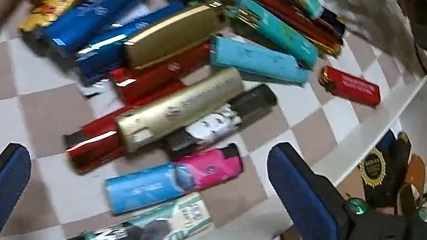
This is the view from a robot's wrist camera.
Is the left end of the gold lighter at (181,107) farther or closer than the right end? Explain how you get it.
Ends: left (121,137); right (240,75)
Axis, right to left (right, down, forward): x=-0.75, y=0.44, z=-0.50
Result: closer

